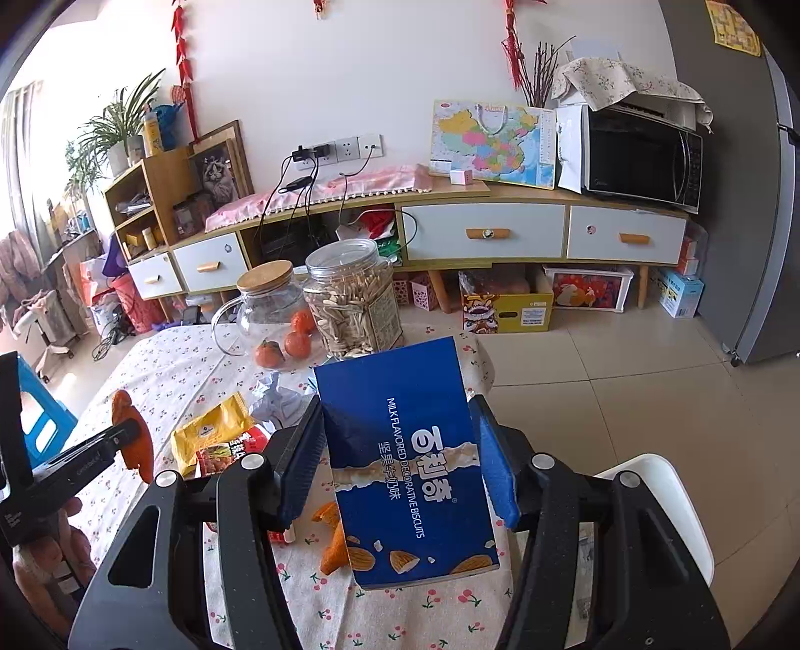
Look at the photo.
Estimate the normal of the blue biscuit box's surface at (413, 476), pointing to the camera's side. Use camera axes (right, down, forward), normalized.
x=-0.13, y=-0.33, z=-0.94
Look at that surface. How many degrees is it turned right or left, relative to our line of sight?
Left by 5 degrees
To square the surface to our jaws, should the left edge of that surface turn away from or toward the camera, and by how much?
Turn it toward the camera by 8 degrees
